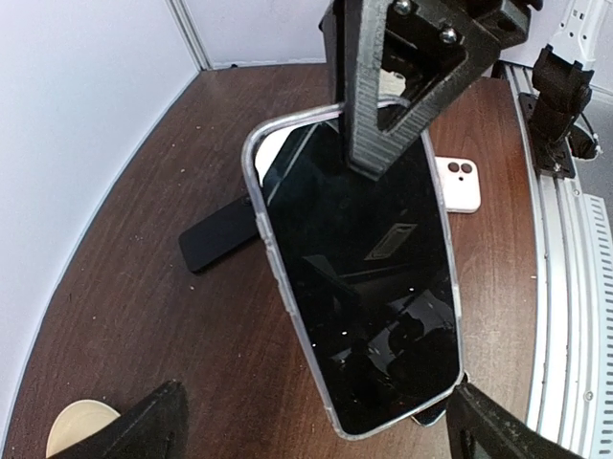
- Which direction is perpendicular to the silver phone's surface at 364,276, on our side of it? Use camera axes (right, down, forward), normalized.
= (0.19, 0.11, -0.98)
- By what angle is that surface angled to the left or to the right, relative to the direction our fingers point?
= to the right by 13 degrees
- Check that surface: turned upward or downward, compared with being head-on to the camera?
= downward
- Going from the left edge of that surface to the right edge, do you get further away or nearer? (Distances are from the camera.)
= further away
